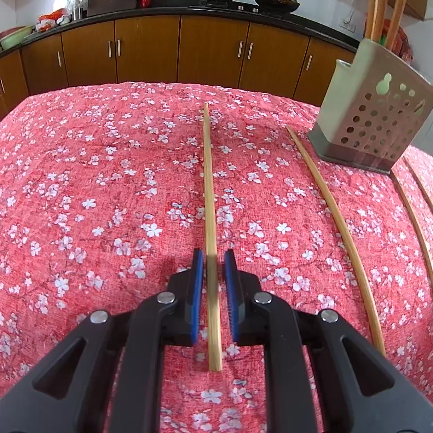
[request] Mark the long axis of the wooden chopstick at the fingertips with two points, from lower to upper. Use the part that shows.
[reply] (216,371) and (205,102)
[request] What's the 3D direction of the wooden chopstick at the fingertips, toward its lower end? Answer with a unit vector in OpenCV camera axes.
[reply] x=0.05, y=0.81, z=-0.58
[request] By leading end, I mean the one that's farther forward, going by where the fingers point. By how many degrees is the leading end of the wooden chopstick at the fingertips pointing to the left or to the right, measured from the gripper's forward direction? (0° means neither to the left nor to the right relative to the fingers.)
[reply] 3 degrees left
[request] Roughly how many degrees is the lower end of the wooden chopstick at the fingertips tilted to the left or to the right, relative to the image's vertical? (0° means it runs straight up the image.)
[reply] 2 degrees right
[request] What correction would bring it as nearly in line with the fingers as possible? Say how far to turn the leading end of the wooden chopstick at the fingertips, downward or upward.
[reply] turn it 36 degrees down
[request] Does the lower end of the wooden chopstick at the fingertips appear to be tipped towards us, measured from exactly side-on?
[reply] yep
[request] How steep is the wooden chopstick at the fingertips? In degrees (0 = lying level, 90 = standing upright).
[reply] 0 degrees
